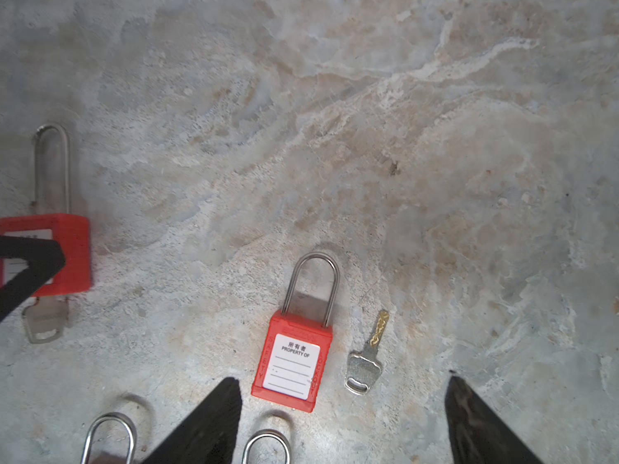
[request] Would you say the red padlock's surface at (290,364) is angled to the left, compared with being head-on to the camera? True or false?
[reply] true
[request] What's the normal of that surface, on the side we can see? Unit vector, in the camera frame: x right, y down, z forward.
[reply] [-0.08, -0.03, -1.00]
